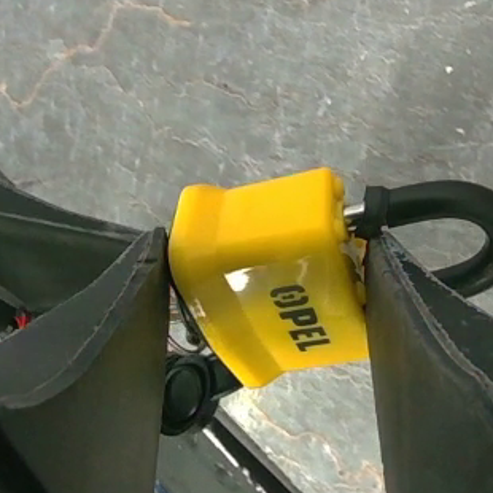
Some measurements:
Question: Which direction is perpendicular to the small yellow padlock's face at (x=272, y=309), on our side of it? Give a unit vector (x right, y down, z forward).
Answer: (-0.04, 0.67, -0.74)

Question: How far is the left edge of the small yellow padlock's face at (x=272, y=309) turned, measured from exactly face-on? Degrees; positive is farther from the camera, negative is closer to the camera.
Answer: 1

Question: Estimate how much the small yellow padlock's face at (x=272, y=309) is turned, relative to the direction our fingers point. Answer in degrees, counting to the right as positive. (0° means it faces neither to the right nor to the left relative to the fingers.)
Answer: 0

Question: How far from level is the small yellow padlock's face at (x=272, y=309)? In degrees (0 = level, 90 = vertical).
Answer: 52°.

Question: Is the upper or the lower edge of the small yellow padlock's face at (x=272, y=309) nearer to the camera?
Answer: Upper.

